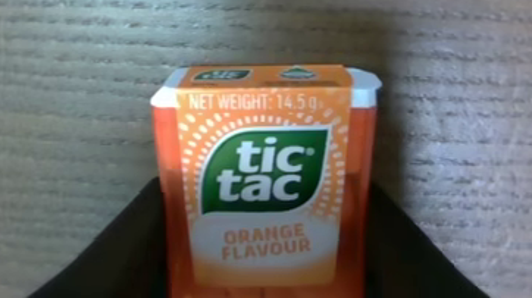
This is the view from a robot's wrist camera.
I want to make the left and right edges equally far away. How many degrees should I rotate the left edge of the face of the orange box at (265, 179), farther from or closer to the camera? 0 deg
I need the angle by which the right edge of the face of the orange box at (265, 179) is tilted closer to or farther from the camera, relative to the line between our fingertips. Farther from the camera by 3 deg
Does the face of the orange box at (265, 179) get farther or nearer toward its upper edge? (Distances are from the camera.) Nearer
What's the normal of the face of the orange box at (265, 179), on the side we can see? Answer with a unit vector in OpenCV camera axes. [0.01, 0.36, -0.93]
